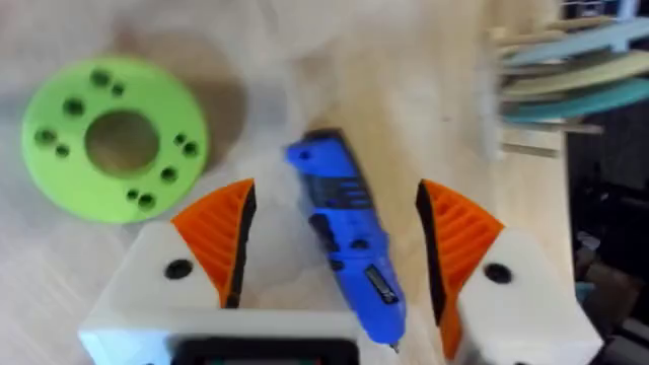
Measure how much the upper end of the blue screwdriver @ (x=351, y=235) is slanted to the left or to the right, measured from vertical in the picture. Left by 21°
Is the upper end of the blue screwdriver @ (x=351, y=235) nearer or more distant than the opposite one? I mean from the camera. Nearer
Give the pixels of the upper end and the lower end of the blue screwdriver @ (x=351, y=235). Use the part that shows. (x=312, y=131) and (x=395, y=350)
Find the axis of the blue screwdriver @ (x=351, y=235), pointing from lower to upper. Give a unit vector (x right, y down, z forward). (-0.33, -0.87, -0.37)
